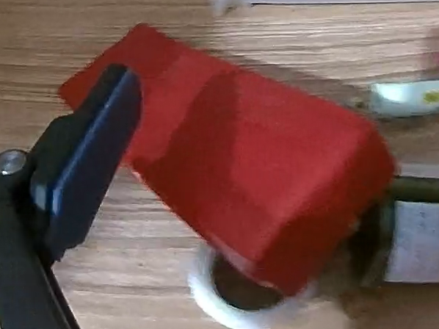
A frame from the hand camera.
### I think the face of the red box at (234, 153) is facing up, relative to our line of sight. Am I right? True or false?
true

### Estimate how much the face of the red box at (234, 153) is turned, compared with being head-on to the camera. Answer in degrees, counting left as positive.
20

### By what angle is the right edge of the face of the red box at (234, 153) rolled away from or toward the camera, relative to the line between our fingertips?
12° toward

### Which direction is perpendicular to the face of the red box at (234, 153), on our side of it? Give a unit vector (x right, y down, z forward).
[-0.30, -0.57, -0.77]

